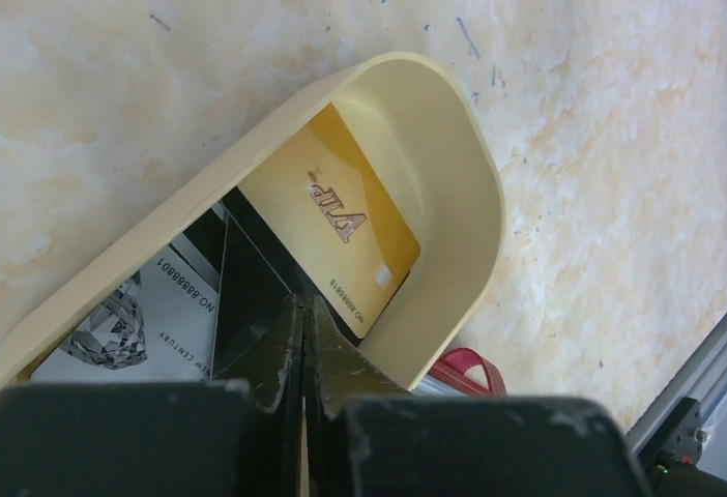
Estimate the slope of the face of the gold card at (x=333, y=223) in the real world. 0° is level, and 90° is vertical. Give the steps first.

Normal (right, down, forward): x=0.64, y=0.07, z=-0.77
Up: x=0.63, y=0.10, z=-0.77
Result: 2°

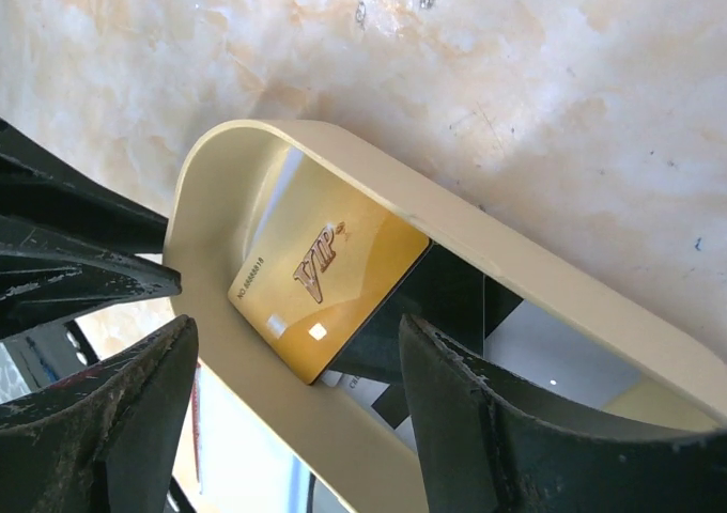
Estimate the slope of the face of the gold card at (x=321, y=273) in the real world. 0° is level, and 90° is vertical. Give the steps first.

Normal (right, down, forward): x=-0.46, y=0.22, z=-0.86
Up: x=-0.49, y=0.22, z=-0.85
Result: 2°

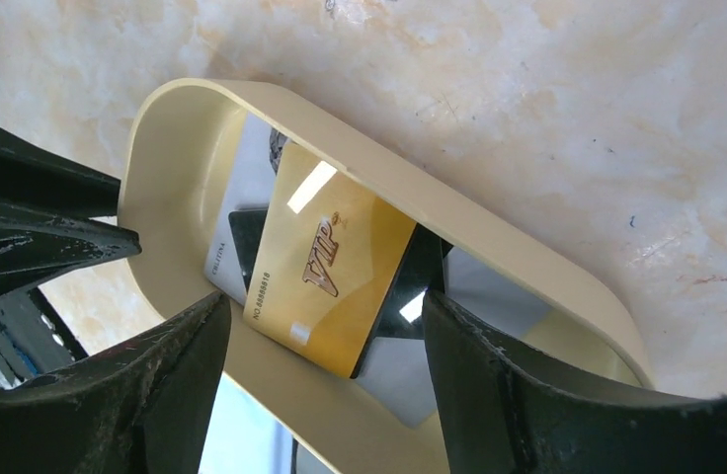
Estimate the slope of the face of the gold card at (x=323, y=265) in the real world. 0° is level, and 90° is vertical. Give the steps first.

Normal (right, down, forward): x=-0.36, y=0.31, z=-0.88
Up: x=-0.42, y=0.27, z=-0.87
Result: 4°

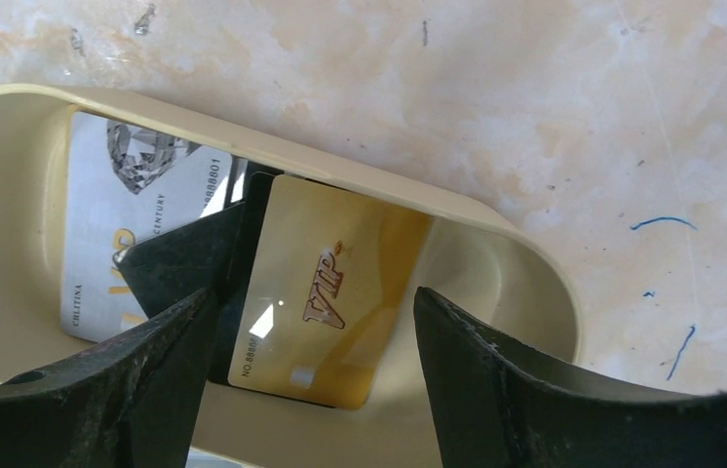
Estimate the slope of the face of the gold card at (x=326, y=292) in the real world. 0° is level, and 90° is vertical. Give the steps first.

Normal (right, down, forward): x=0.04, y=0.30, z=-0.95
Up: x=0.00, y=0.31, z=-0.95
Result: 2°

